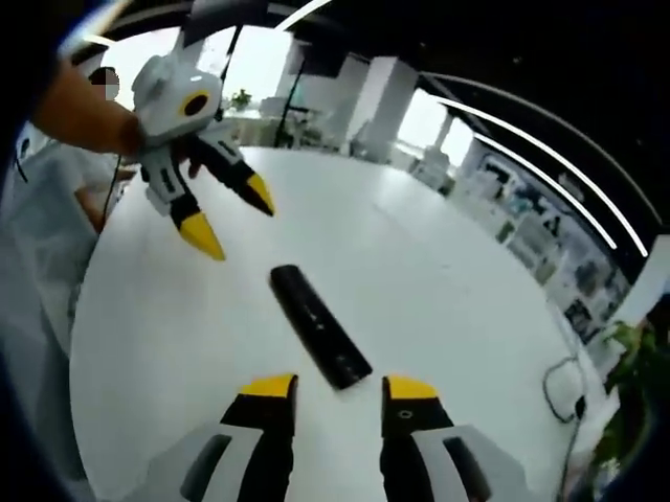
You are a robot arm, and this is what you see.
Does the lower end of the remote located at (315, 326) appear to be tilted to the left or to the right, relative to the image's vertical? right
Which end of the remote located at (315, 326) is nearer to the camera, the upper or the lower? lower
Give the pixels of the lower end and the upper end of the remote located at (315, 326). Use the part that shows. (354, 385) and (278, 265)
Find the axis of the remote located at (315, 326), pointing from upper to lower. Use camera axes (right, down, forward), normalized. x=0.53, y=0.62, z=-0.59
